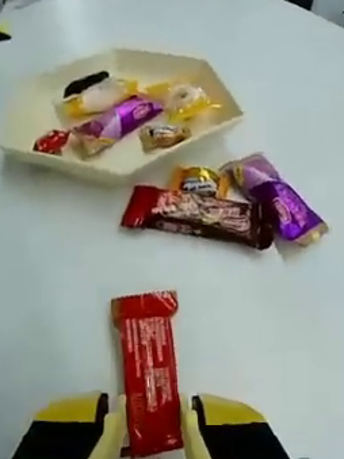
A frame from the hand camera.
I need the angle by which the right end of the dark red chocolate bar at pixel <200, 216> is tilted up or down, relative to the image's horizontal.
10 degrees down

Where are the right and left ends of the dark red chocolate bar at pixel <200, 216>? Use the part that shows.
<274, 231> and <124, 203>

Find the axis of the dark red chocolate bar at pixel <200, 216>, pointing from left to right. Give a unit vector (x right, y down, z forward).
[0.98, 0.17, -0.10]

